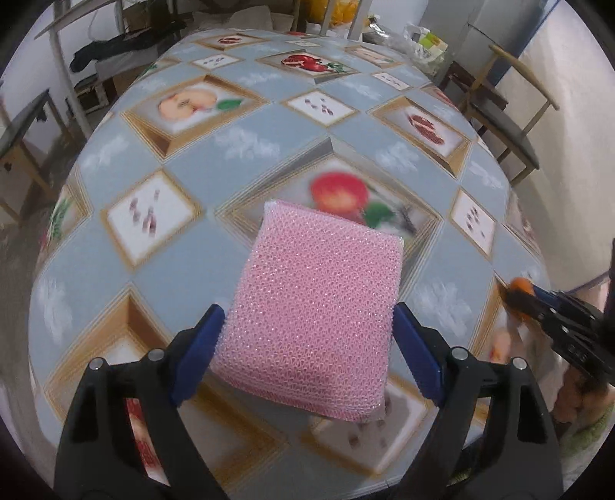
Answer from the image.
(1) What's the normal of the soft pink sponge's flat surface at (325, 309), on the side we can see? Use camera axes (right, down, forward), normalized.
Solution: [0.09, -0.44, -0.89]
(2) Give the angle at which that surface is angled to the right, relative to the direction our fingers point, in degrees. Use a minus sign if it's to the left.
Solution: 6
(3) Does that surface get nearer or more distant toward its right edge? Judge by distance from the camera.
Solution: more distant
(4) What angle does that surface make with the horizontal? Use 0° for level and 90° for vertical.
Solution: 5 degrees
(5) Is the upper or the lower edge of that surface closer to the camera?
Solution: lower
